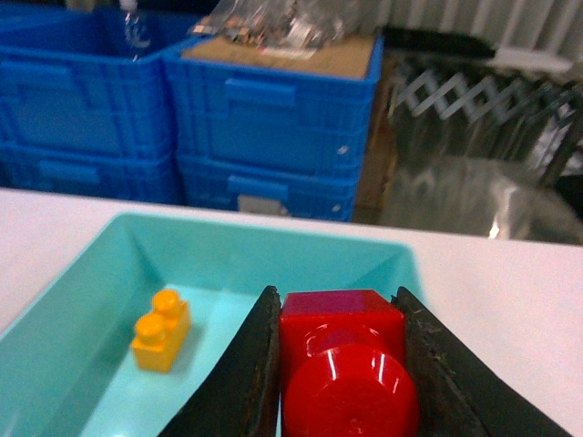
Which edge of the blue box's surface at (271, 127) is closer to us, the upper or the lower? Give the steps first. Normal (right, down, forward): [-0.21, 0.57, -0.80]
Result: the upper edge
